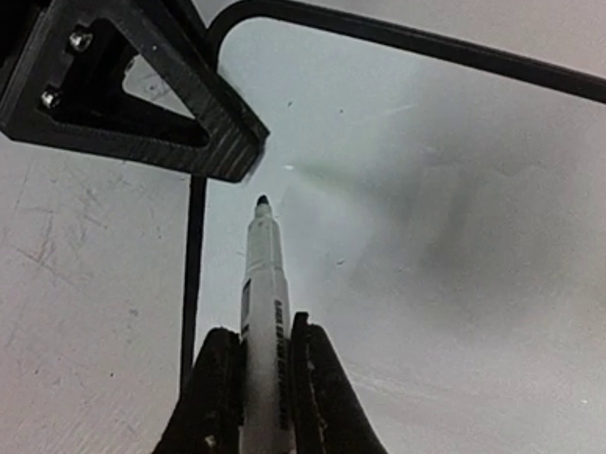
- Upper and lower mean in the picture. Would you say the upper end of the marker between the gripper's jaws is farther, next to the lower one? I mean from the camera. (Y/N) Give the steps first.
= Ends: upper 264,196; lower 267,453
Axis, lower to upper (right, down, forward): [-0.07, -0.47, 0.88]
Result: Y
